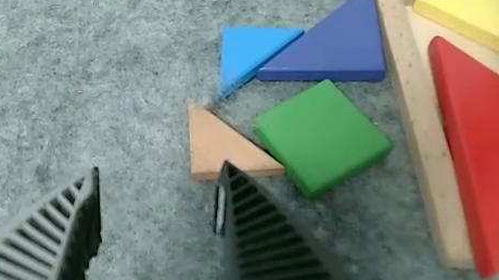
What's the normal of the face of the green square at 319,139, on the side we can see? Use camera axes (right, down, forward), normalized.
(0.09, -0.34, -0.94)

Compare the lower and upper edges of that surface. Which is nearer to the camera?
The lower edge

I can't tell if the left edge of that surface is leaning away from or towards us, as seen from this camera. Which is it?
Towards us

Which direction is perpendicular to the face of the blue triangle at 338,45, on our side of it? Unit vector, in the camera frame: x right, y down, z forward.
(0.08, -0.49, -0.87)

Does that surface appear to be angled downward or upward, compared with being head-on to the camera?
Upward

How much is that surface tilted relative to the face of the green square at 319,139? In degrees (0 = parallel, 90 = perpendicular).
9 degrees

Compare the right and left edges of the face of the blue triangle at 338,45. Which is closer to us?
The left edge

